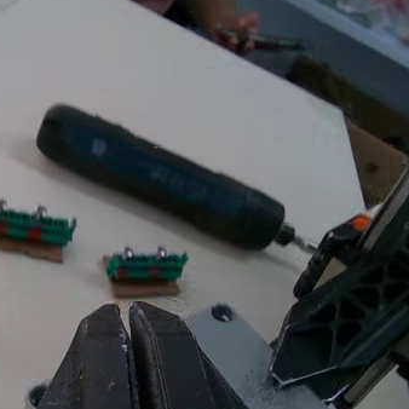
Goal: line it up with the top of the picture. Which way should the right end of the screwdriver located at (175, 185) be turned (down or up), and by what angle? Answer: turn it 24 degrees up
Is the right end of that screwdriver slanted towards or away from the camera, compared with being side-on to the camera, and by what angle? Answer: 15 degrees away
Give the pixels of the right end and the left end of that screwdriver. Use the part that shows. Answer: (316, 249) and (41, 125)
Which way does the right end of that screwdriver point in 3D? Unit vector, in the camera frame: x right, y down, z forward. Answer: (0.86, 0.41, 0.30)
